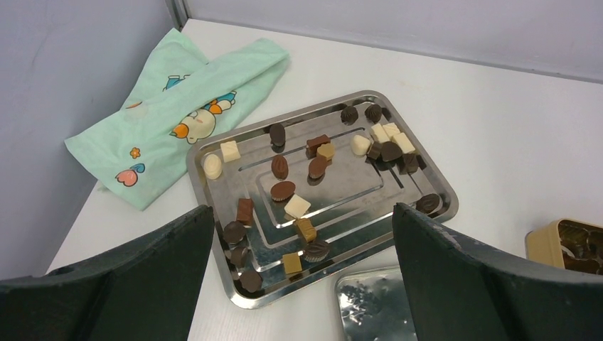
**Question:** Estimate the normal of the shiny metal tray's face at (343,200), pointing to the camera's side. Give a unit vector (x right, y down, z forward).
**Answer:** (0.05, -0.49, -0.87)

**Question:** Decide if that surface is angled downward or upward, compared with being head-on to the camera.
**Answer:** upward

